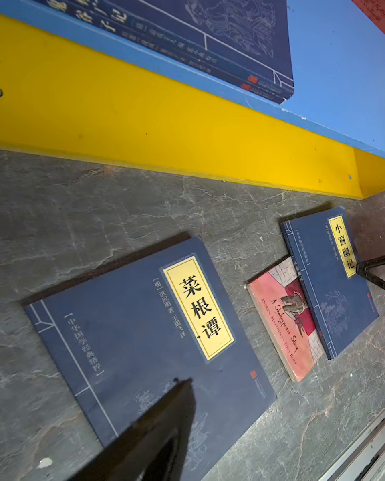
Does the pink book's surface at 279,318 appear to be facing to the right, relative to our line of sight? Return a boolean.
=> true
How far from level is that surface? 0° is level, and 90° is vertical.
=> 2°
